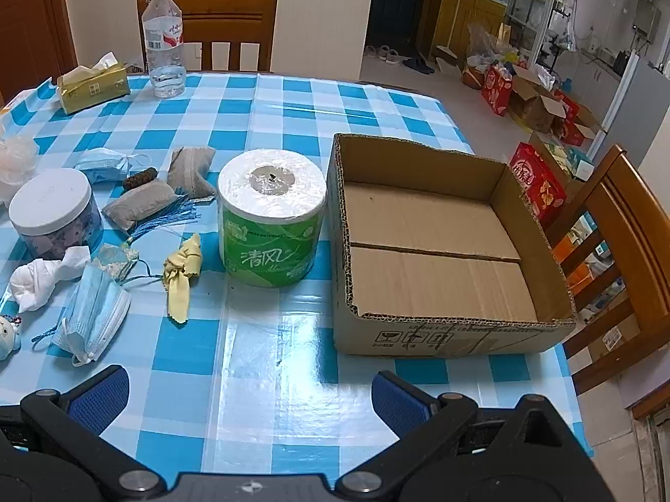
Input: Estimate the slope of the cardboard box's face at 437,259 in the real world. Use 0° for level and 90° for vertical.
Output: 1°
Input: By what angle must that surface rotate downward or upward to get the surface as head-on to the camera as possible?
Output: Turn it 43° downward
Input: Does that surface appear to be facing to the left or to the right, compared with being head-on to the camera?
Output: To the right
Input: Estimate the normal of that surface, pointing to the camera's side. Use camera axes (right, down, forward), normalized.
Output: x=0.16, y=-0.65, z=-0.74
